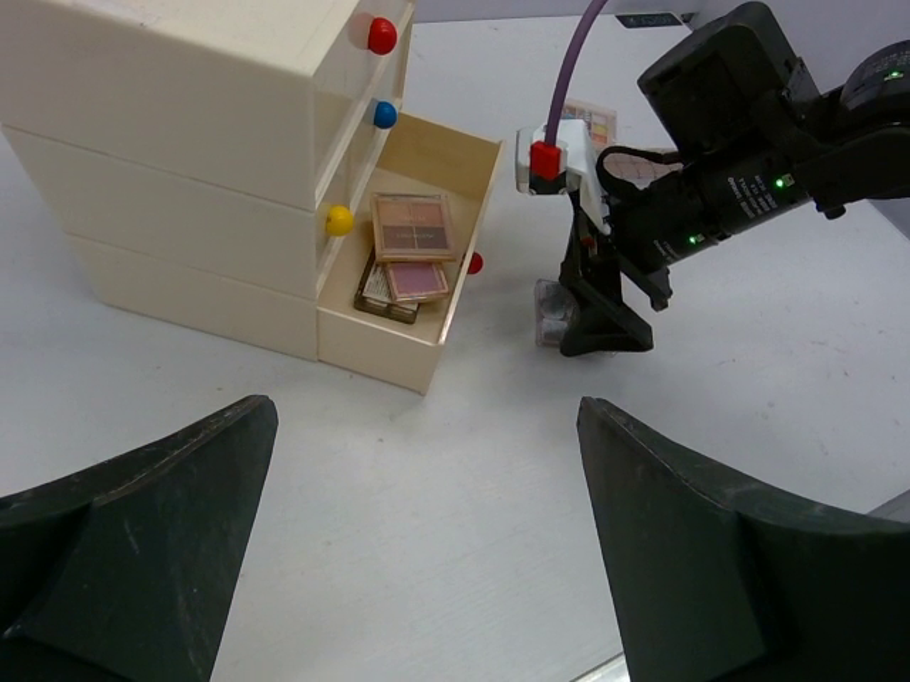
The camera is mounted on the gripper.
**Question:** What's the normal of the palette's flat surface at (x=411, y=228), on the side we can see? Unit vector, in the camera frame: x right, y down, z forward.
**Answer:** x=0.22, y=-0.51, z=-0.83

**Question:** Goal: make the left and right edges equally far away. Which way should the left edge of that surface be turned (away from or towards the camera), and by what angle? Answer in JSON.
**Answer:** {"turn": "away", "degrees": 12}

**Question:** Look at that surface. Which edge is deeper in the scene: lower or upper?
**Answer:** upper

